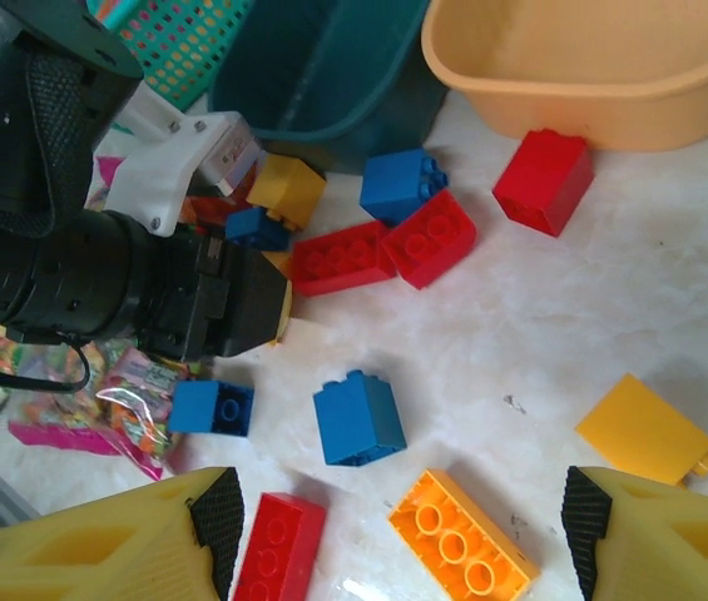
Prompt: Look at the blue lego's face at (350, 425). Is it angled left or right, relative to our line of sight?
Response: left

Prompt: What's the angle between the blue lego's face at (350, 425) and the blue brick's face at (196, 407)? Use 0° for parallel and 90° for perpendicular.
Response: 1 degree

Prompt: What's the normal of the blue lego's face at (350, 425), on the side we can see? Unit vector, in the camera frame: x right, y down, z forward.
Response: [-0.54, -0.31, -0.78]

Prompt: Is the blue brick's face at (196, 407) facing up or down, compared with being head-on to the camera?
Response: up

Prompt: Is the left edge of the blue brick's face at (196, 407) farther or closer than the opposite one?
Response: farther

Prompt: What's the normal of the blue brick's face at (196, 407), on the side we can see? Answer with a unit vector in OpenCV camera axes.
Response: [-0.52, -0.30, -0.79]

